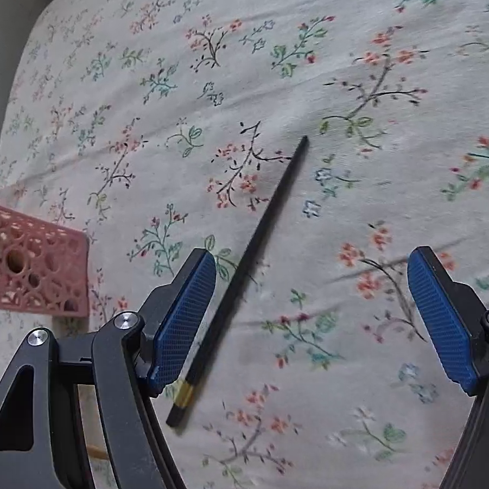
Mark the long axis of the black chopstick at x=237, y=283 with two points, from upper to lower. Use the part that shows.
x=307, y=136 and x=172, y=427
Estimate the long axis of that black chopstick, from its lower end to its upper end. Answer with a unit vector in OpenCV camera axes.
x=0.43, y=-0.90, z=-0.12
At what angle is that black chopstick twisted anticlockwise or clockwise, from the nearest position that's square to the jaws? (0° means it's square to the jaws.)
Clockwise by 27 degrees.
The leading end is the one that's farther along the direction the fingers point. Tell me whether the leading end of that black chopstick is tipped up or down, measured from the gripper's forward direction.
Up.
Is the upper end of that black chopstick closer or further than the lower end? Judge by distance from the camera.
Closer.
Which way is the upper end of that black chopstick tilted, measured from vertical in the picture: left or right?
Right.
